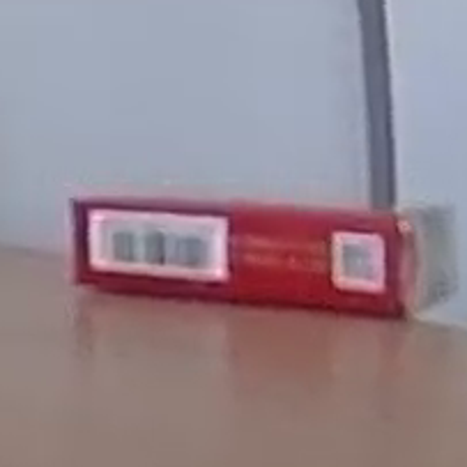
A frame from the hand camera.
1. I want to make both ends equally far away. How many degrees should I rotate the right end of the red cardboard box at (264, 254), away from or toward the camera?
Turn it 19 degrees away from the camera
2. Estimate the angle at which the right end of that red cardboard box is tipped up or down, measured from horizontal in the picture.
5 degrees down
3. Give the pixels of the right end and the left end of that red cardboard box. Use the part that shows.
(452, 272) and (74, 240)
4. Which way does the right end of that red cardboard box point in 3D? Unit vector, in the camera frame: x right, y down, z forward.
(0.94, 0.04, -0.34)
